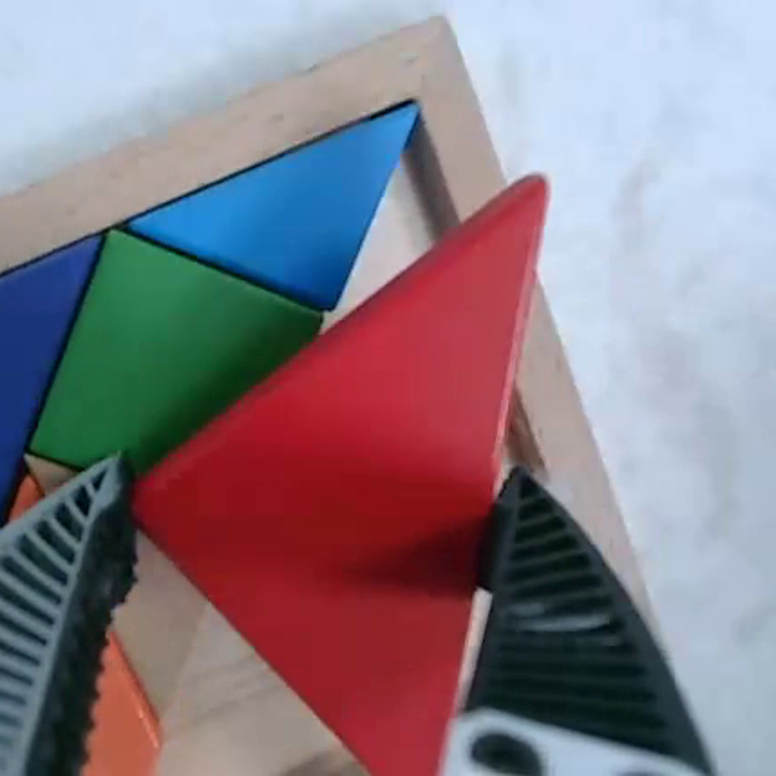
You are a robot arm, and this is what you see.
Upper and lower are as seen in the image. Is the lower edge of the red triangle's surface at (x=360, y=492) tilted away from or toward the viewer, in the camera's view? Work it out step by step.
Normal (right, down, forward): x=0.18, y=0.35, z=-0.92
Result: Away
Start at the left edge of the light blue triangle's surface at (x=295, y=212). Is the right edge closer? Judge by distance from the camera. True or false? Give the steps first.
Normal (right, down, forward): x=0.35, y=0.12, z=-0.93
Result: False
